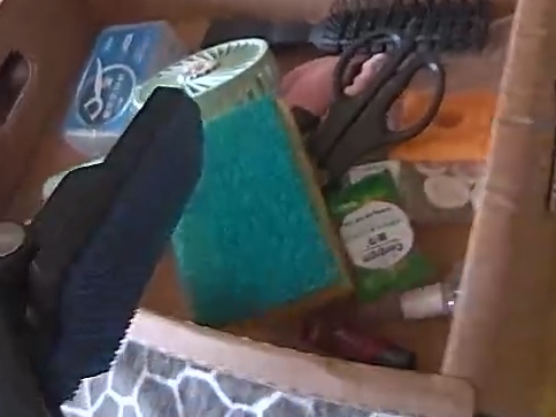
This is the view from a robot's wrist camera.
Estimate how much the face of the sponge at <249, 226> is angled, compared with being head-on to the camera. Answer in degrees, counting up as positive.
15
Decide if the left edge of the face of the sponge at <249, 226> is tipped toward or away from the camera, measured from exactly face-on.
Away
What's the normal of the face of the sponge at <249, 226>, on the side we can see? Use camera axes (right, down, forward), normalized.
x=-0.43, y=-0.25, z=-0.87
